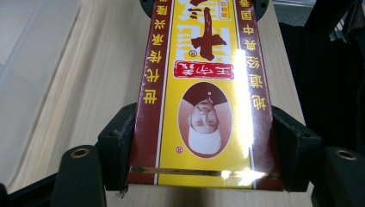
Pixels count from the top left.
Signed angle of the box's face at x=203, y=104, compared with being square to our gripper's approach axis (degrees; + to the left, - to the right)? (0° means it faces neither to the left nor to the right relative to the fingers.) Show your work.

Normal (right, down, forward): x=0.02, y=-0.37, z=-0.93
Fingers: x=0.00, y=-0.30, z=0.95
Result: -1

